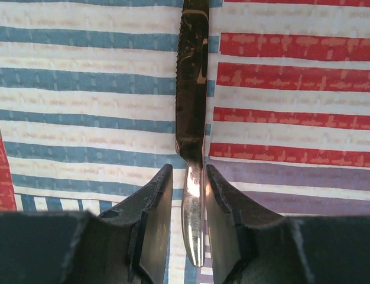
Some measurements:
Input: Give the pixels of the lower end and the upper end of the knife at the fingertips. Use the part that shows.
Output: [194, 266] and [191, 0]
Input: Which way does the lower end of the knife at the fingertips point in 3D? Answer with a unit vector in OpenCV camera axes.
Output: (0.02, 0.95, 0.32)
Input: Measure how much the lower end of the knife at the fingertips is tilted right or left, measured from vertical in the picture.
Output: Right by 1°
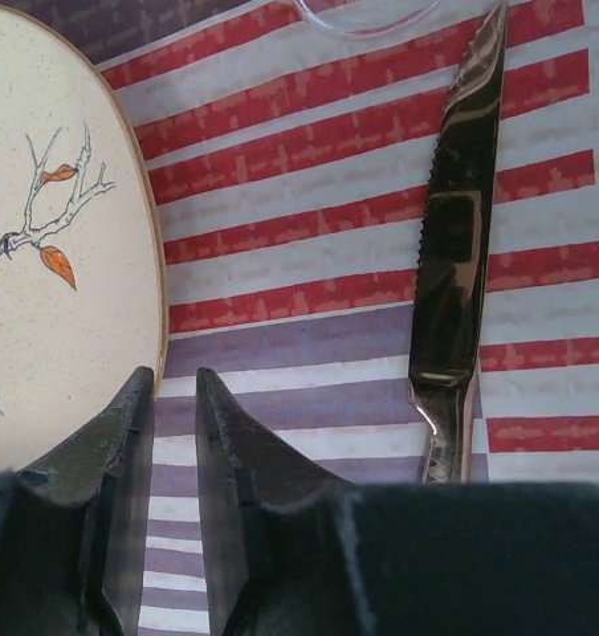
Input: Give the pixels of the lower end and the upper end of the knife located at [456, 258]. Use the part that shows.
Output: [432, 484] and [481, 5]
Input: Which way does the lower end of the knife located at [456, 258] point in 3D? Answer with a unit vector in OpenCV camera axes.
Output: (-0.04, 0.98, 0.18)
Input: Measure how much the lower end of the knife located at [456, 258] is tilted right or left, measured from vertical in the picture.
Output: Left by 6°
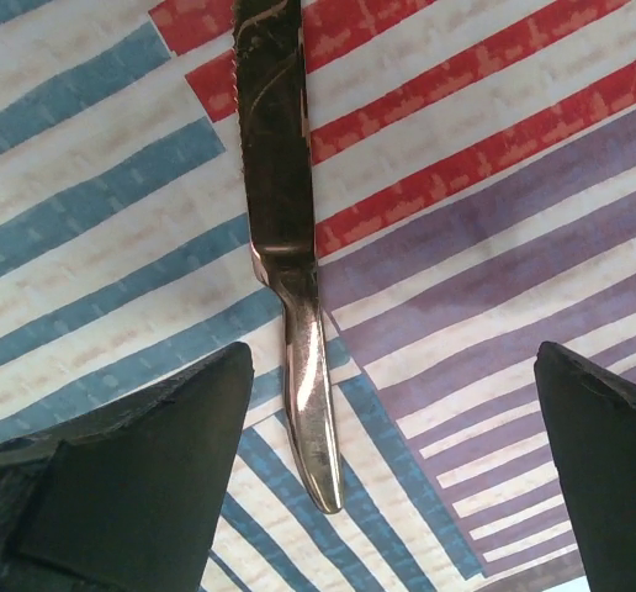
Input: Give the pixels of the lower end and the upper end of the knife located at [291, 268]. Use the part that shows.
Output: [327, 514] and [254, 0]
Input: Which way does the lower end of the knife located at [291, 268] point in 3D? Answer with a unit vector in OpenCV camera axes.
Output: (0.11, 0.91, 0.41)
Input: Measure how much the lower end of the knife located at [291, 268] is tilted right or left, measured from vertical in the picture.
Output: Right by 8°
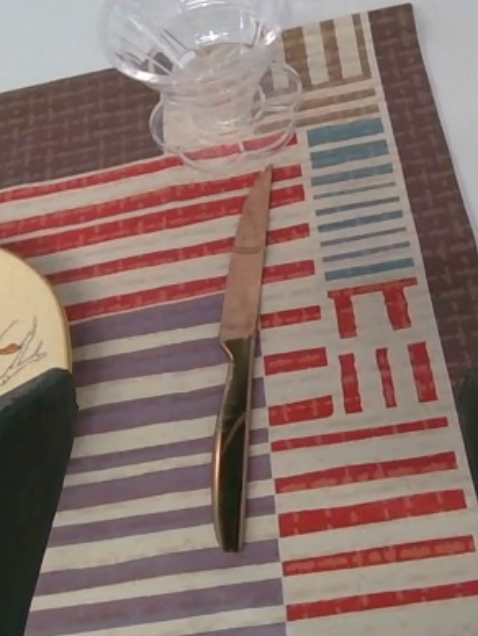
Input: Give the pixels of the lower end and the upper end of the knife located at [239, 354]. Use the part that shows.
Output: [222, 551] and [256, 166]
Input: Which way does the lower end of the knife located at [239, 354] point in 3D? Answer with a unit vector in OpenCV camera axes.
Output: (-0.08, 0.91, -0.42)
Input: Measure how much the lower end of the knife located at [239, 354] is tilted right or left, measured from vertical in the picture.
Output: Left by 5°
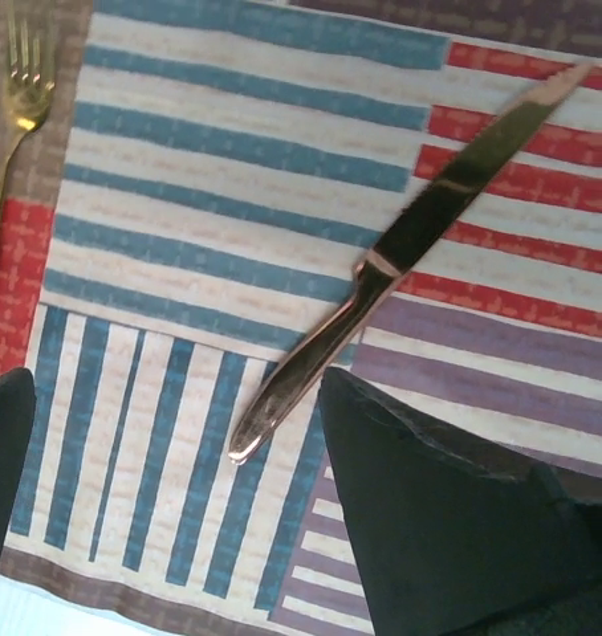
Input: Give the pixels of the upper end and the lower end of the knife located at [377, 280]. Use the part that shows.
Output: [572, 54] and [226, 454]
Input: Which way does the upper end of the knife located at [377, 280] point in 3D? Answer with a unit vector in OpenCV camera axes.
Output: (0.63, -0.77, -0.08)
